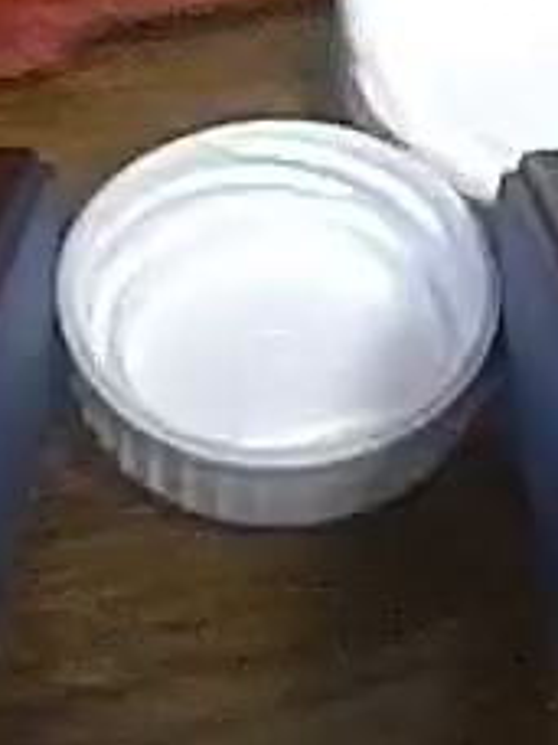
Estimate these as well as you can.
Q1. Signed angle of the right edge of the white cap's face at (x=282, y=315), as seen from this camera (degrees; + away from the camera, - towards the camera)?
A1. -2

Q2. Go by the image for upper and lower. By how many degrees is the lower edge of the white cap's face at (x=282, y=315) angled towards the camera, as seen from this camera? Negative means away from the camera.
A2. 33

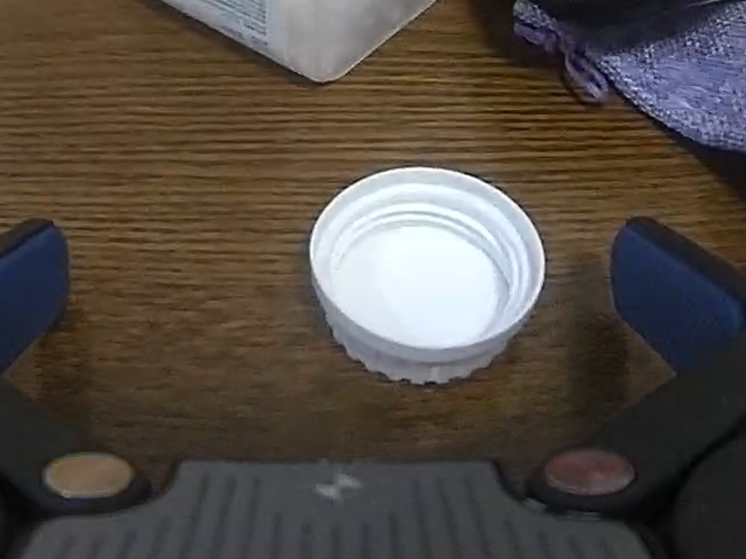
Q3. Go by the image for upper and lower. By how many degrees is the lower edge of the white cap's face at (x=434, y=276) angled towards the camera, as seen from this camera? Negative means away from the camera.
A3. 18

